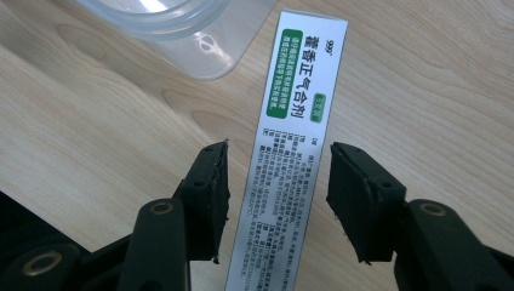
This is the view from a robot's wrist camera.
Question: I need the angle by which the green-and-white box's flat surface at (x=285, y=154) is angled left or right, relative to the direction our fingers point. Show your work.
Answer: Normal (right, down, forward): x=-0.04, y=0.00, z=-1.00
Fingers: x=-0.01, y=-0.31, z=0.95
Result: 3° left

